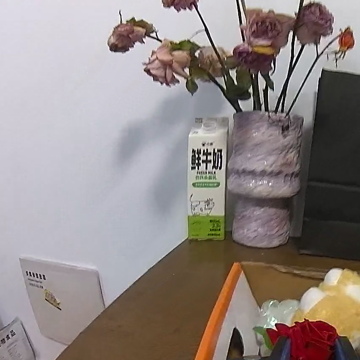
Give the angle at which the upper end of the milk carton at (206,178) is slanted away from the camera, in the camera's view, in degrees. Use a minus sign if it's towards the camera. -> -6
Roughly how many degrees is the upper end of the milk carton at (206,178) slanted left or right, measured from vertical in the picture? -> 2 deg right
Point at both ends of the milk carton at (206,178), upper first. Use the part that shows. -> (209,118) and (206,239)
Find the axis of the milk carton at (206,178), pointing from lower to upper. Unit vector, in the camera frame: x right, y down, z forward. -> (-0.01, -0.99, -0.11)
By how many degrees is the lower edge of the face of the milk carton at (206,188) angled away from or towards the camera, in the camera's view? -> 8 deg away from the camera
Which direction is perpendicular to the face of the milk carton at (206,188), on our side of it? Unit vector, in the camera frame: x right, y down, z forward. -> (-0.22, 0.11, -0.97)
